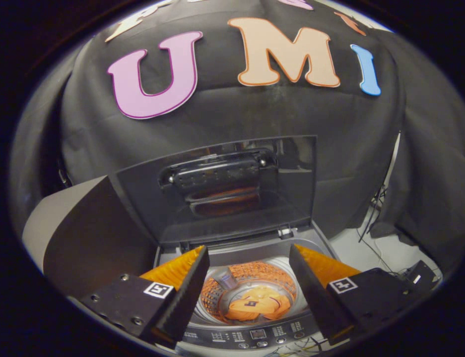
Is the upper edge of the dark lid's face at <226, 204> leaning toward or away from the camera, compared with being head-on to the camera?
toward
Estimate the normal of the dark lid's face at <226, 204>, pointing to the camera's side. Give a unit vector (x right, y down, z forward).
[0.11, 0.41, -0.91]
